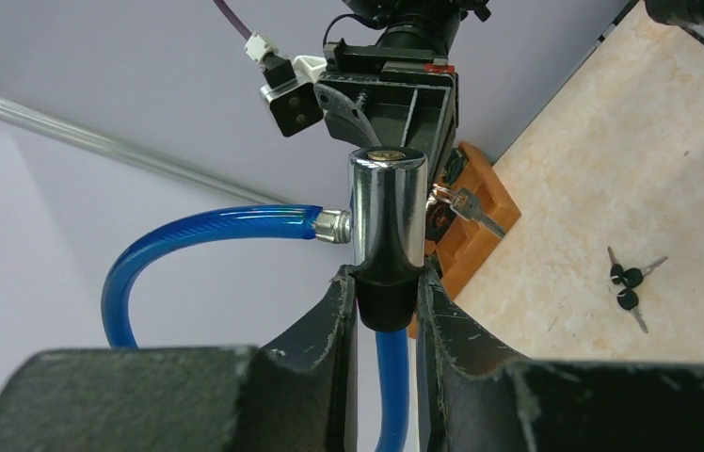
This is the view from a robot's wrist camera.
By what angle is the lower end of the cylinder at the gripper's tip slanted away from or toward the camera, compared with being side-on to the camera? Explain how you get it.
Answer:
Ends: lower (385, 331); upper (390, 147)
Axis, upper to lower (right, down, forward): (0.01, 0.91, 0.41)
Result: away from the camera by 27°
